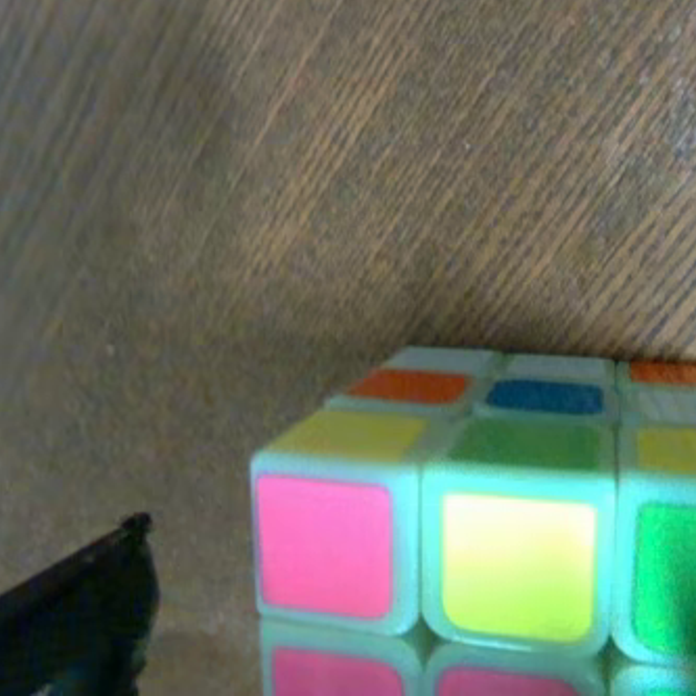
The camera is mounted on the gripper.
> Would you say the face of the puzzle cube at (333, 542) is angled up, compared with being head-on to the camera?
No
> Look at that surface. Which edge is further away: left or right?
Left
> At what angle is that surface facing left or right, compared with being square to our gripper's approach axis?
Left by 10°
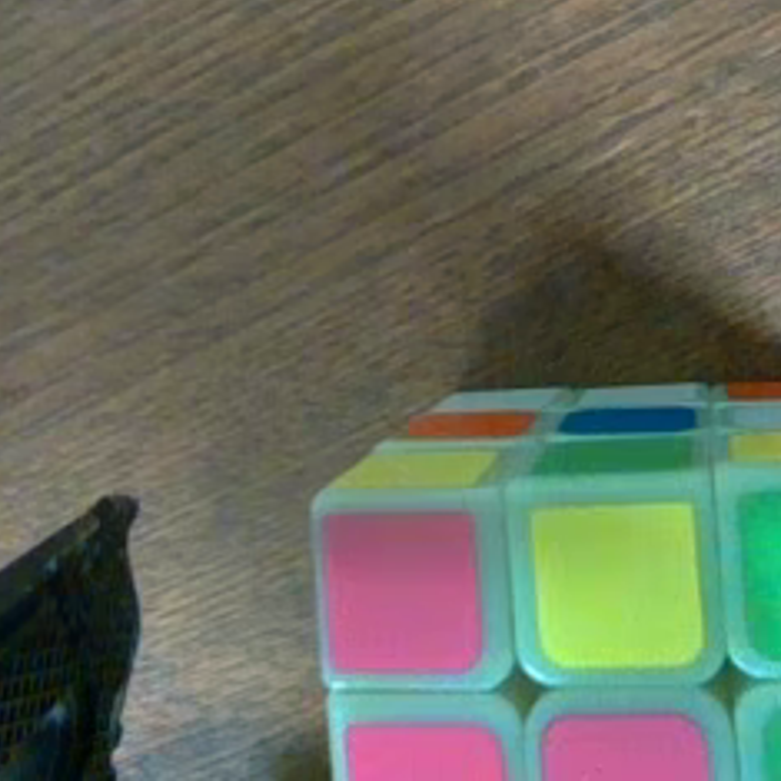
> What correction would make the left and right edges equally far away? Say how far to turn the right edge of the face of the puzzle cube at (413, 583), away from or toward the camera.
Turn it away from the camera by 17°
